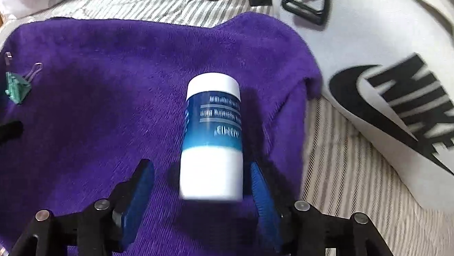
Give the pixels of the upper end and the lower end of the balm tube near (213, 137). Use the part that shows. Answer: (214, 73) and (211, 200)
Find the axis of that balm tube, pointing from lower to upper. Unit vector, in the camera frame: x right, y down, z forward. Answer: [-0.01, -0.92, 0.39]
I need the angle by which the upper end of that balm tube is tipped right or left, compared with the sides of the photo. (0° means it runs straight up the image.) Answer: 1° right
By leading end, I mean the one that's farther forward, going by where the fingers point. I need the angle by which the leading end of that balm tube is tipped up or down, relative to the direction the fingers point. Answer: 47° up
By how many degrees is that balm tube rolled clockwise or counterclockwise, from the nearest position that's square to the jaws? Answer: 3° clockwise
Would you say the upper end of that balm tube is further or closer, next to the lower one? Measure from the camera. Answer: further
